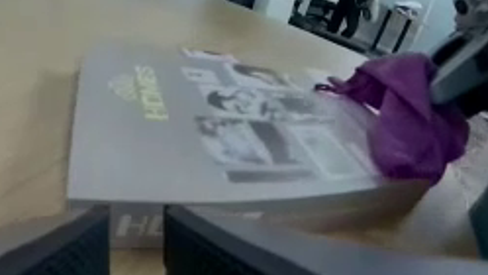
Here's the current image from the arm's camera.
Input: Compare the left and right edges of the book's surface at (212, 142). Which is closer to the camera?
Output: Left
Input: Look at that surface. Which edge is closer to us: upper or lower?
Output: Lower
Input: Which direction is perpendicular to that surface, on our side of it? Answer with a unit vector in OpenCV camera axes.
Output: (0.39, -0.74, -0.55)
